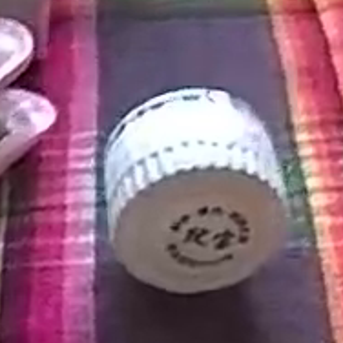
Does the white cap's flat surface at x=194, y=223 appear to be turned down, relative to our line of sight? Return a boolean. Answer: true
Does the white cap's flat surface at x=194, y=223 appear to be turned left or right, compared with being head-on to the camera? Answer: right
